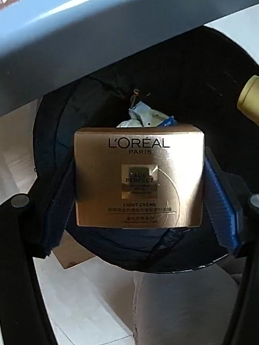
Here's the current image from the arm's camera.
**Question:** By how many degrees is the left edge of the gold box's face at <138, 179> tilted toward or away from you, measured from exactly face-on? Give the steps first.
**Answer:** Normal (right, down, forward): [-0.03, 0.11, -0.99]
Result: 0°

